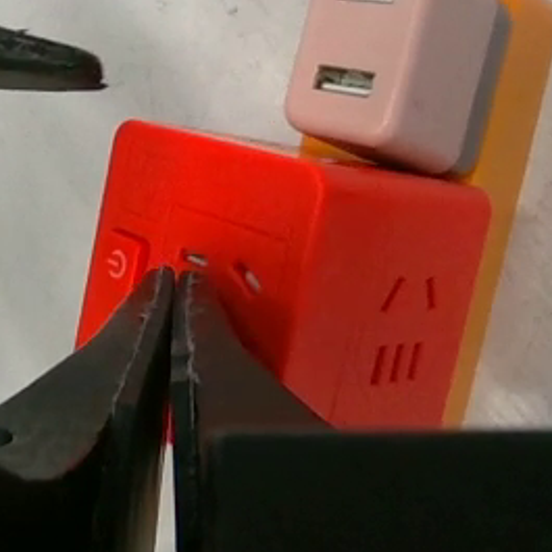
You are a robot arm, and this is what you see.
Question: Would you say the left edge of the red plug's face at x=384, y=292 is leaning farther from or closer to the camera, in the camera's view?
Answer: Closer

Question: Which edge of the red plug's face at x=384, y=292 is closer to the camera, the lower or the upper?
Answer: Upper

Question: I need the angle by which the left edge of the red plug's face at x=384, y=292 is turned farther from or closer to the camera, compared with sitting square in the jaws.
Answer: Closer by 42°

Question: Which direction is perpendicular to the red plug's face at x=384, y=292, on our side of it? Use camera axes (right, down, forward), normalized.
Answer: x=0.72, y=0.27, z=-0.64

